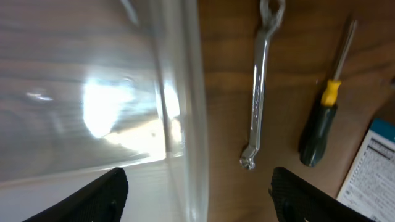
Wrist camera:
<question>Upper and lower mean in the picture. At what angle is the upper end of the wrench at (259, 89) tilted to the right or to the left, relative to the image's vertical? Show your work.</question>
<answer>Ends: upper (267, 0); lower (251, 169)
Result: right by 6 deg</answer>
